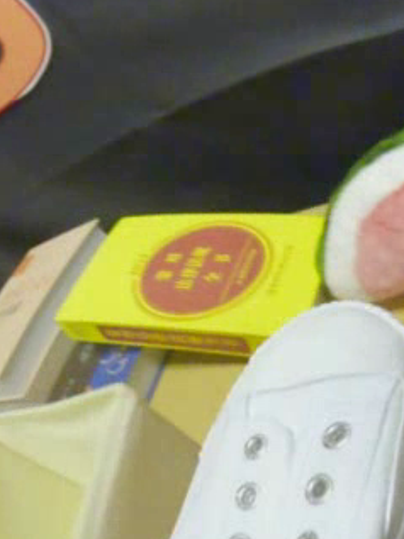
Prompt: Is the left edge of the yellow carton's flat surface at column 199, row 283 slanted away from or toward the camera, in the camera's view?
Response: Away.

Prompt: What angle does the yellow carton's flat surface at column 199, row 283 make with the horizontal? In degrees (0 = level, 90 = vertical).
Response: 21°.

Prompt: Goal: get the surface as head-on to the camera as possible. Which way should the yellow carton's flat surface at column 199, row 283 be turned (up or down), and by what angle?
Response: Turn it 43° down.

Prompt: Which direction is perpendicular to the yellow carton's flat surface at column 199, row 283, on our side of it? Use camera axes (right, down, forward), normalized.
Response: [-0.29, -0.67, -0.68]

